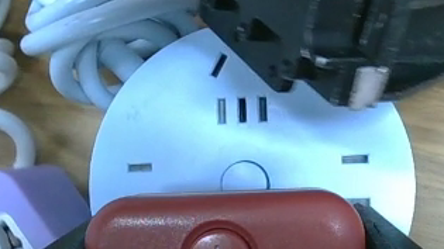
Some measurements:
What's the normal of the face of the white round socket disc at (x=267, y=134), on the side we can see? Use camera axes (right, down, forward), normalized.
[-0.05, -0.04, -1.00]
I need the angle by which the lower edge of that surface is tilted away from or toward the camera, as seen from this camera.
1° toward
